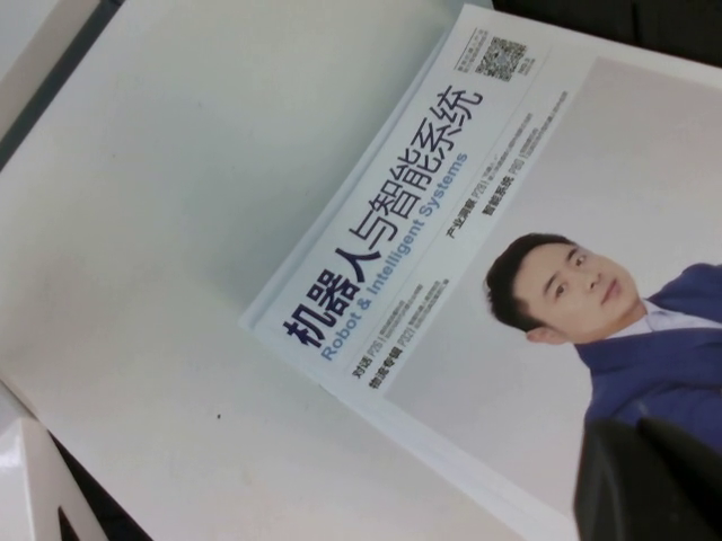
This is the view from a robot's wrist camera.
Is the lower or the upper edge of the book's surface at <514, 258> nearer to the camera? lower
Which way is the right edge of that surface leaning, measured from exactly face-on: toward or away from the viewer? toward
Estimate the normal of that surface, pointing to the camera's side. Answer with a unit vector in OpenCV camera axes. x=-0.37, y=-0.39, z=-0.85
